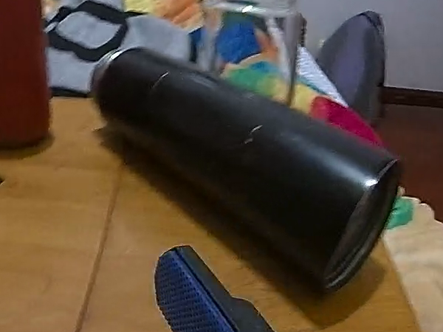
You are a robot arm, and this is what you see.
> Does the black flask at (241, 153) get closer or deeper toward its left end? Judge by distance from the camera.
deeper
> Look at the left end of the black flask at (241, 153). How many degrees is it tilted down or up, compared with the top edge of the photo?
32° up
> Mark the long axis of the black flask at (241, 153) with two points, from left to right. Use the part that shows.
(96, 68) and (375, 245)
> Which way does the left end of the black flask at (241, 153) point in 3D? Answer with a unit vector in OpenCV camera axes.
(-0.68, -0.44, 0.58)
